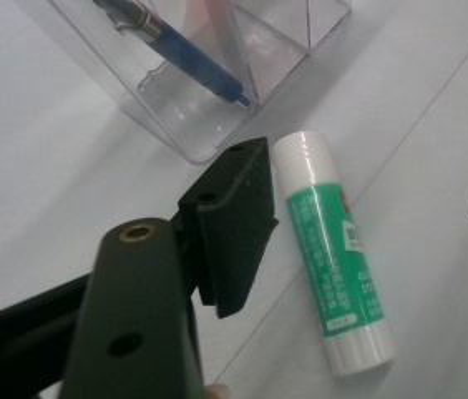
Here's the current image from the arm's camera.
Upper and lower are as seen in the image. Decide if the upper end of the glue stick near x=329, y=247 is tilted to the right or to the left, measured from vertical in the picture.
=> Left
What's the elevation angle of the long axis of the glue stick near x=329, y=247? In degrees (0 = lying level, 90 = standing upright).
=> 0°
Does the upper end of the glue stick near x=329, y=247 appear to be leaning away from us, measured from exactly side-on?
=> Yes
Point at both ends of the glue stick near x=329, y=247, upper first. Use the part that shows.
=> x=295, y=133 and x=366, y=369
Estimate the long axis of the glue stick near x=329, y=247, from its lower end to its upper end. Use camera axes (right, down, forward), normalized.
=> x=-0.20, y=-0.91, z=0.36
